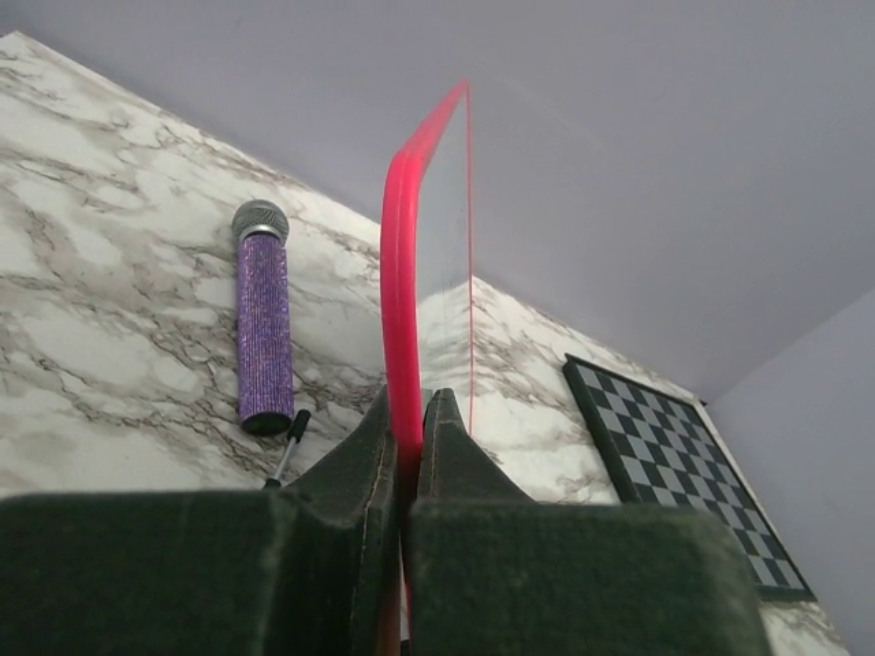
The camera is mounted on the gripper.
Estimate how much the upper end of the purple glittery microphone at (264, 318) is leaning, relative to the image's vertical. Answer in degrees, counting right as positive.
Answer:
-2
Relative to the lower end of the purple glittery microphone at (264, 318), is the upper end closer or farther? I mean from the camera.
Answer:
Farther.
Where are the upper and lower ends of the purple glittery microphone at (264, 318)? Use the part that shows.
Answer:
(260, 200) and (268, 435)
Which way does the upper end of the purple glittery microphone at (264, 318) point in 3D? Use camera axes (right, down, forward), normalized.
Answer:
[-0.22, -0.76, 0.61]
